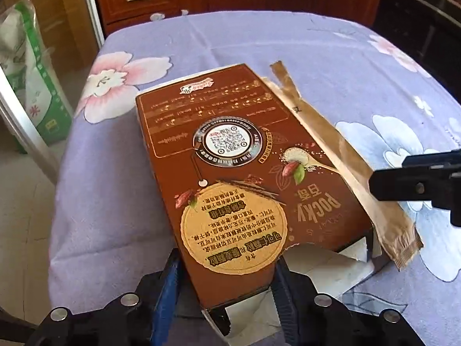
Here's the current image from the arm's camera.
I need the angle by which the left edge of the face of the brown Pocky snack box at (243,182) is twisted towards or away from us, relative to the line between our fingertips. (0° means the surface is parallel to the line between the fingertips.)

4 deg away from us.

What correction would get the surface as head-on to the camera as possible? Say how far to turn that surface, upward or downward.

Turn it 33 deg downward.

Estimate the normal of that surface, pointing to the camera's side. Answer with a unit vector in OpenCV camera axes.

x=-0.03, y=-0.58, z=-0.81

